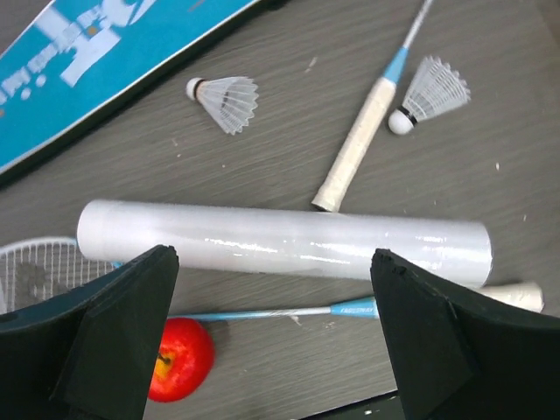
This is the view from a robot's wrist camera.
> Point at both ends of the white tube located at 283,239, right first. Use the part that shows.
492,250 and 77,228
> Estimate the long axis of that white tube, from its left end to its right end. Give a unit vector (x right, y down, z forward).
(1.00, 0.04, -0.07)
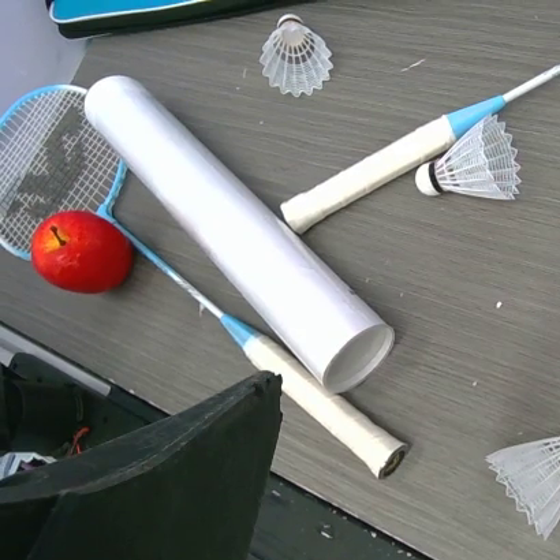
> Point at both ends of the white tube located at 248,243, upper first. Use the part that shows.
96,82 and 370,372
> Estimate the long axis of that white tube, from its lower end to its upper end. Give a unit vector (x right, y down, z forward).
(-0.54, -0.59, 0.60)
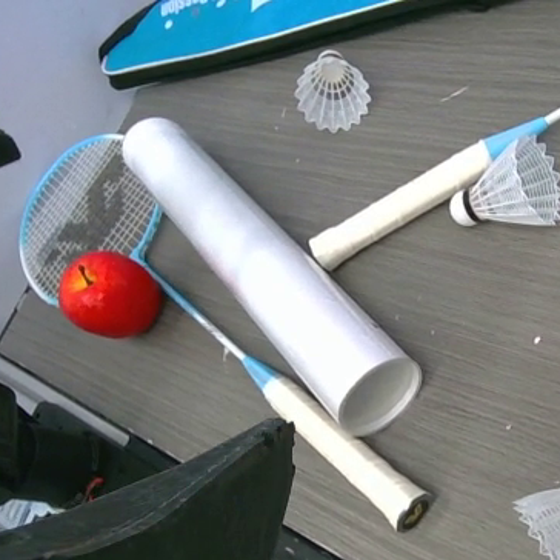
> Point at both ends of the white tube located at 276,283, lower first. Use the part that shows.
394,419 and 137,122
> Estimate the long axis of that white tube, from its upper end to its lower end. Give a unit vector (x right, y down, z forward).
(0.44, 0.53, -0.73)
